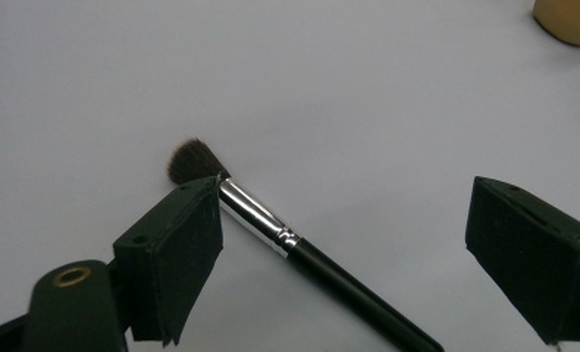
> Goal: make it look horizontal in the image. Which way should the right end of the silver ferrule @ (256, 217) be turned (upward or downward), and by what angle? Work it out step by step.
Ends: right (293, 248); left (218, 186)
Result: Turn it 40 deg upward.
